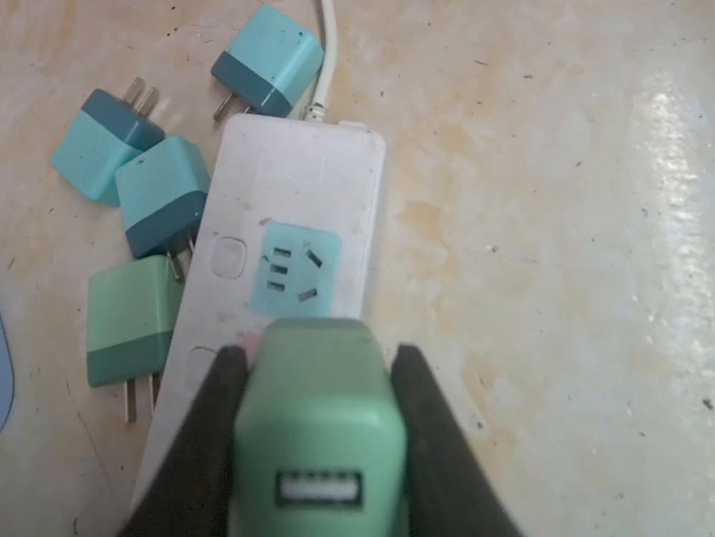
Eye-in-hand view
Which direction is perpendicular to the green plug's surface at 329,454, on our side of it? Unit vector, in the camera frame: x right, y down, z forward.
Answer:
[0.10, 0.27, -0.96]
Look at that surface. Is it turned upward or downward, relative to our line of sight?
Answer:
down
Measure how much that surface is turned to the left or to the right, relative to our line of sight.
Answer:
right by 3 degrees
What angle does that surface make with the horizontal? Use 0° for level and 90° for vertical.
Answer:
25 degrees
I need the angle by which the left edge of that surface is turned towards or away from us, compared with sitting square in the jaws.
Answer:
towards by 1 degree
